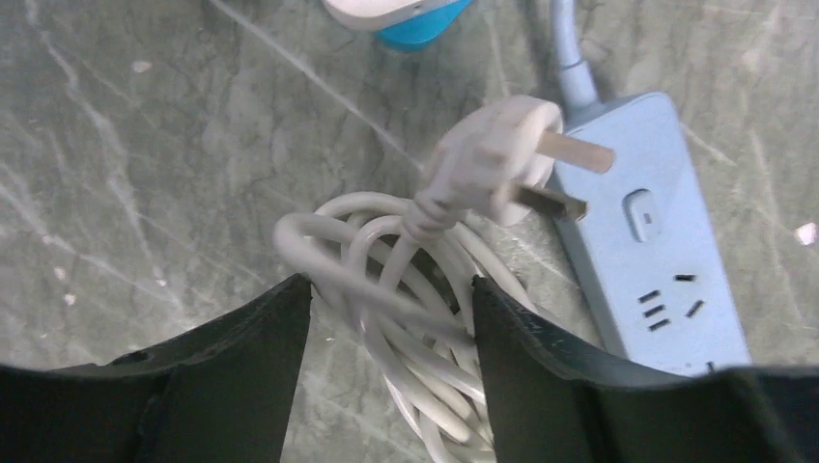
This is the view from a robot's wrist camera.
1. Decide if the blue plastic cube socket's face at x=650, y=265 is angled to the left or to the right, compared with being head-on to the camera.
right
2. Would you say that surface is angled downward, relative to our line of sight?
yes
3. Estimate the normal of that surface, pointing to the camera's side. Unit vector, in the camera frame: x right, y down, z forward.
x=0.08, y=0.23, z=-0.97
